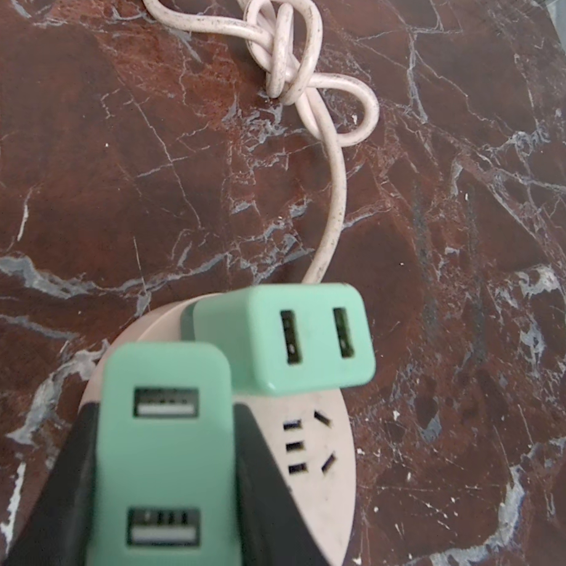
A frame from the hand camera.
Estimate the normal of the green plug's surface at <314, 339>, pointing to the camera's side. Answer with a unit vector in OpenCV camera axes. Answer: [0.60, -0.19, -0.78]
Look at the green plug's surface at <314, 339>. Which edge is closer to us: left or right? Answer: Left.
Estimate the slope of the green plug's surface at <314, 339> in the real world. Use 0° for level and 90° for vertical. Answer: 2 degrees.
